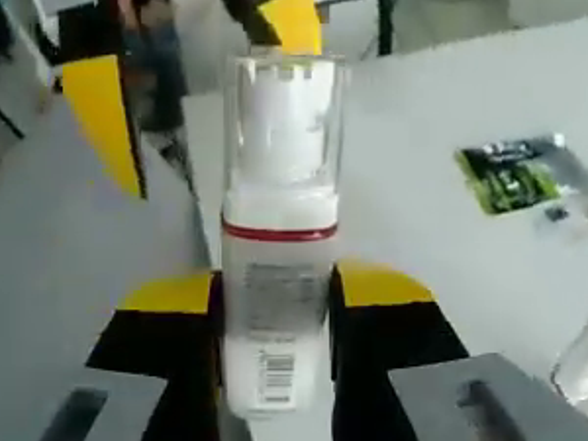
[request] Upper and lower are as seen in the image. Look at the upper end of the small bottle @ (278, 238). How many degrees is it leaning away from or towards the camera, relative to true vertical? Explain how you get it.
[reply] Ends: upper (282, 56); lower (272, 418)
Axis, lower to upper (right, down, forward): x=0.04, y=-0.86, z=-0.51
Up: x=-0.08, y=-0.71, z=-0.70
Result: 13 degrees away.
